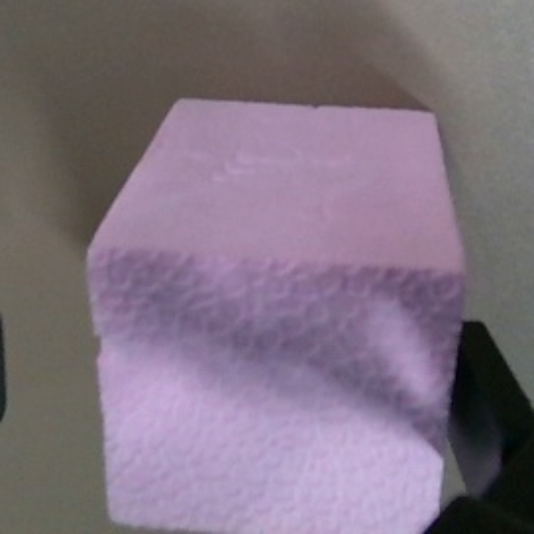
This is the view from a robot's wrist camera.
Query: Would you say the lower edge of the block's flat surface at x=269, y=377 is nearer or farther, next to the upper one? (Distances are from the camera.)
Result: Farther.
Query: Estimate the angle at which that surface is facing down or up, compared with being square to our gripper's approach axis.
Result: Down by 14°.
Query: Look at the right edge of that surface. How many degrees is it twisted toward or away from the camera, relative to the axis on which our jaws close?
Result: Toward by 4°.
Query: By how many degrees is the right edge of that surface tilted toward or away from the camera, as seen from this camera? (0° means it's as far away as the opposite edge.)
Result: Toward by 6°.
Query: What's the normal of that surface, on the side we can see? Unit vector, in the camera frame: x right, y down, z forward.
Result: [-0.08, 0.55, -0.83]
